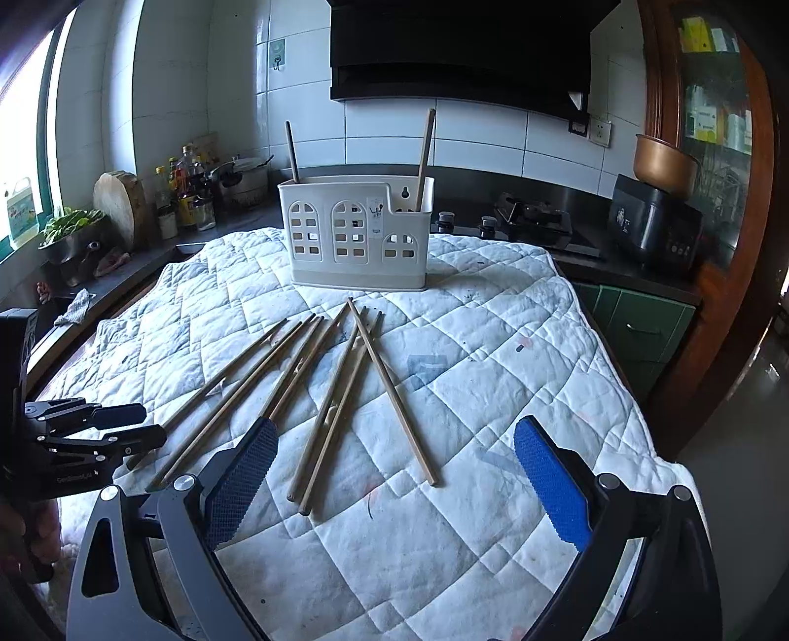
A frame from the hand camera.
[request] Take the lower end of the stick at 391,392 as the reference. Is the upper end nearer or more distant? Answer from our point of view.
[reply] more distant
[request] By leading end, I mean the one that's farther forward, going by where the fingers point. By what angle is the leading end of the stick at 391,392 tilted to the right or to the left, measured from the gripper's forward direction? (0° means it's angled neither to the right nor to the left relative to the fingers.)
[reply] to the left by 22 degrees
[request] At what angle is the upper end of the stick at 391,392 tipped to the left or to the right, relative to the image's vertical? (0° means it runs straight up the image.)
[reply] to the left by 25 degrees
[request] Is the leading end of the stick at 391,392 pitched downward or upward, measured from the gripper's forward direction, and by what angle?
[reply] upward by 26 degrees
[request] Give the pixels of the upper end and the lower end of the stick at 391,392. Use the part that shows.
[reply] 348,298 and 435,485
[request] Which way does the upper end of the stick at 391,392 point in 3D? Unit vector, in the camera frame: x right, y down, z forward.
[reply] [-0.35, -0.58, 0.74]
